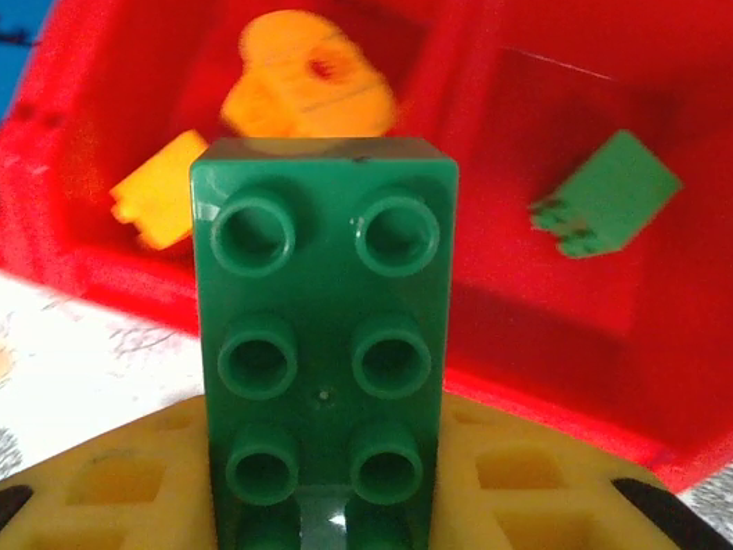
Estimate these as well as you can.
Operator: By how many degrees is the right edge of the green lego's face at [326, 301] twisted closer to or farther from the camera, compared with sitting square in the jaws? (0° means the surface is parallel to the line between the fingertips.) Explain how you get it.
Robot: Normal (right, down, forward): [0.09, 0.37, -0.93]
Line between the fingertips: [1.00, -0.02, 0.10]
Result: 0 degrees
